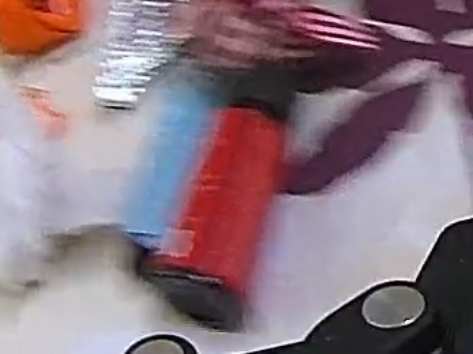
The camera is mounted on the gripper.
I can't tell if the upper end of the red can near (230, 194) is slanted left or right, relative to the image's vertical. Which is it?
right
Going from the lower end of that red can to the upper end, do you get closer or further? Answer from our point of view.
further
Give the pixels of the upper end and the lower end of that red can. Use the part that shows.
(272, 70) and (194, 320)
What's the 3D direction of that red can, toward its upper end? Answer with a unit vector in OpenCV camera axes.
(0.29, -0.76, 0.58)
